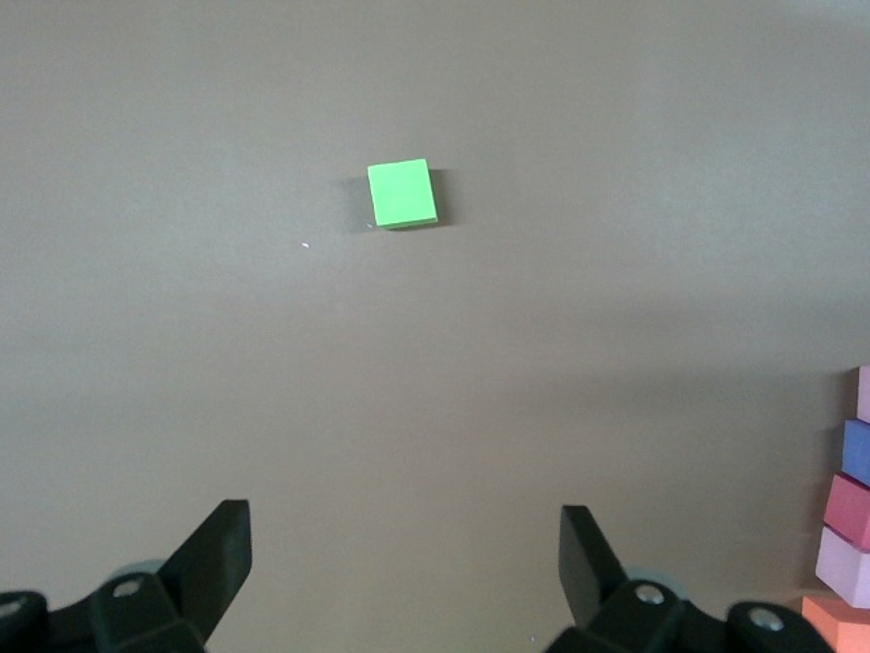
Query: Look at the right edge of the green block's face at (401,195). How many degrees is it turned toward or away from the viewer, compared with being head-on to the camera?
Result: Toward the viewer by 4°
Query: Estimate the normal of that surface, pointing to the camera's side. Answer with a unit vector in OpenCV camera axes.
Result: (-0.01, 0.11, -0.99)
